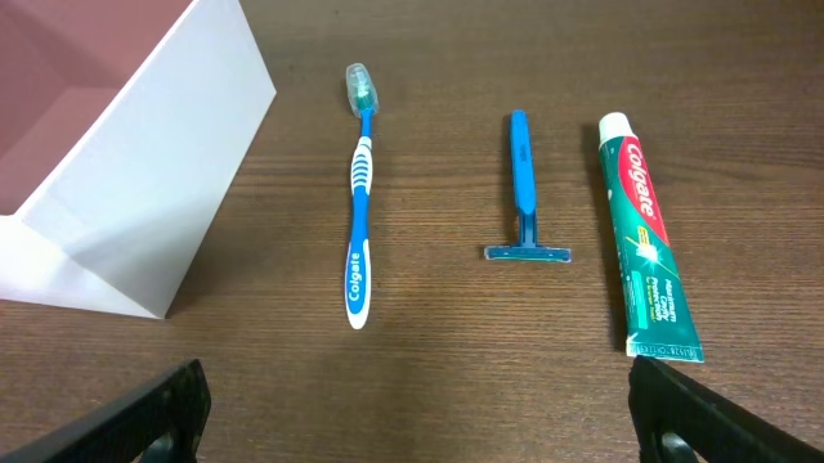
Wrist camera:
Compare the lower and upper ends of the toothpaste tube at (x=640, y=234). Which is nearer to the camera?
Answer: Lower.
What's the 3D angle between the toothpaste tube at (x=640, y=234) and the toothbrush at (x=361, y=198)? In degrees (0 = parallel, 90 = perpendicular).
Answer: 8°.
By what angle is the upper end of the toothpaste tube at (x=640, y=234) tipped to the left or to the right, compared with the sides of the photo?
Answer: Left by 13°.
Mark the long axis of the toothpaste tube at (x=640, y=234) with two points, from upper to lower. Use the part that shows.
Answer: (x=612, y=113) and (x=669, y=363)
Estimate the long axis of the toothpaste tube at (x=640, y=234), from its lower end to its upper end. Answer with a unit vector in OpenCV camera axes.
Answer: [0.06, -0.88, 0.47]
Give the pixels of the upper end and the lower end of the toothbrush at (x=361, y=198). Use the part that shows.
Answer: (x=367, y=64) and (x=355, y=328)
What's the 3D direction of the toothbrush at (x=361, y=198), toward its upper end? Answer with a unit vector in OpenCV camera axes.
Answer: [-0.03, -0.83, 0.56]
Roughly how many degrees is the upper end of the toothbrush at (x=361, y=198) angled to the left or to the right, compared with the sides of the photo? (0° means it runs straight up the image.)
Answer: Right by 3°.
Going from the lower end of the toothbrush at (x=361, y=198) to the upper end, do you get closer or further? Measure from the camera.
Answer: Further.
